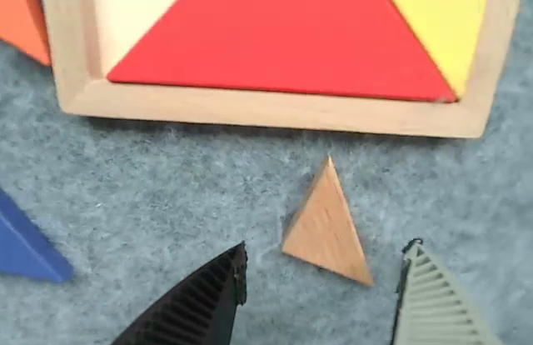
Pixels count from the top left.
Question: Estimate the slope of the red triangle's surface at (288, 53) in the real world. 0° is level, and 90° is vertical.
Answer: 0 degrees

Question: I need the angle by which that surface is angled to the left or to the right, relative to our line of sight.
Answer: Right by 3 degrees

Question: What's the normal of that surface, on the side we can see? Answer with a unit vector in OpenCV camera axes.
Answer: x=0.00, y=0.29, z=-0.96

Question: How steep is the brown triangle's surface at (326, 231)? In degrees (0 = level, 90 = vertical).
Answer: 1 degree

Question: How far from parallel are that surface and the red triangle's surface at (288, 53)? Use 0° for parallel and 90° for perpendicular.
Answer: 2 degrees

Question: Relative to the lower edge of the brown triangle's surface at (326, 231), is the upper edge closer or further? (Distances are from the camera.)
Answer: Closer

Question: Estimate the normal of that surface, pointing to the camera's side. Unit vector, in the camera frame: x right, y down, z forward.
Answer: x=0.00, y=0.32, z=-0.95

